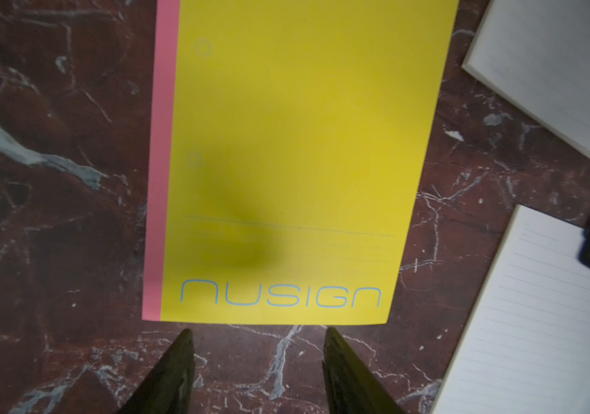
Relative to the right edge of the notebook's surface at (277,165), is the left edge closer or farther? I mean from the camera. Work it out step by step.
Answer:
Normal (right, down, forward): x=0.31, y=0.17, z=-0.93
Result: Closer
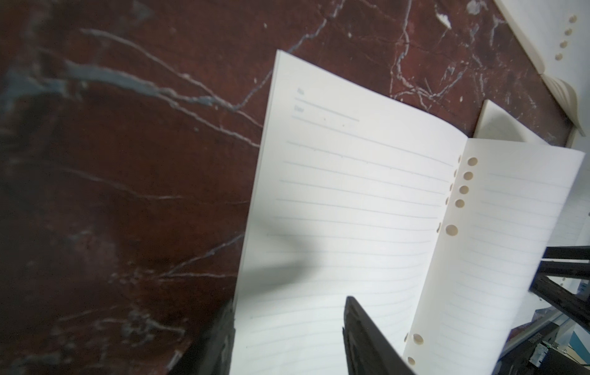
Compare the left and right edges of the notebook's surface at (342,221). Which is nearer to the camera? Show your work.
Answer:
Normal (right, down, forward): x=0.44, y=0.23, z=-0.87
Result: The left edge
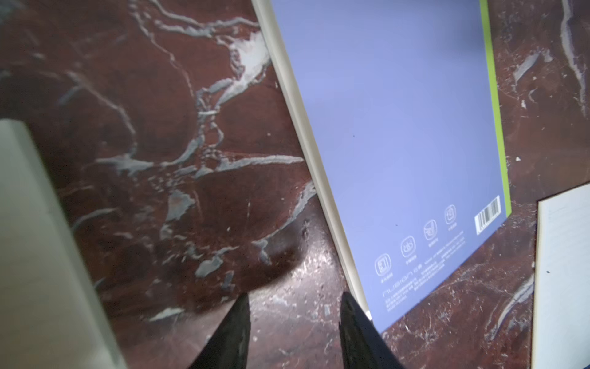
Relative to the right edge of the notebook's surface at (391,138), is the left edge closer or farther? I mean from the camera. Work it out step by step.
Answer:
Normal (right, down, forward): x=0.33, y=0.10, z=-0.94
Result: Closer
